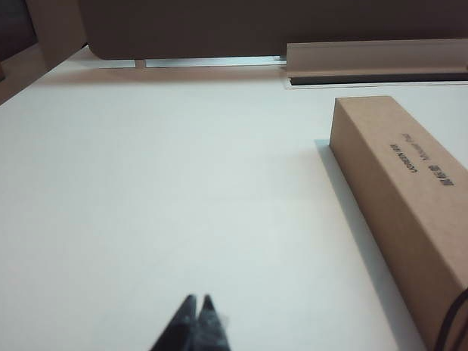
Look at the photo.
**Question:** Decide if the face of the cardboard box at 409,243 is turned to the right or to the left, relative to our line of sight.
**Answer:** Left

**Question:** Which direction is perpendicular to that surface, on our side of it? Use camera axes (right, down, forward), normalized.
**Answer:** x=-1.00, y=0.02, z=0.02

